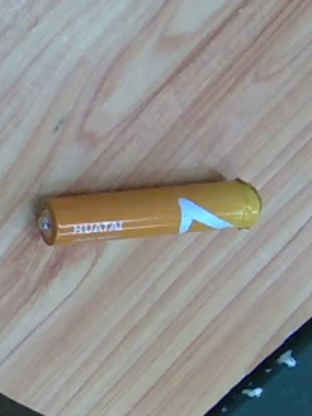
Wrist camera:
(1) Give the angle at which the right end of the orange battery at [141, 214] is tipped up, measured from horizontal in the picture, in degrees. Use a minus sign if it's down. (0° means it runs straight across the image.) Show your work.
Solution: Ends: right [260, 201]; left [38, 224]
Result: 6
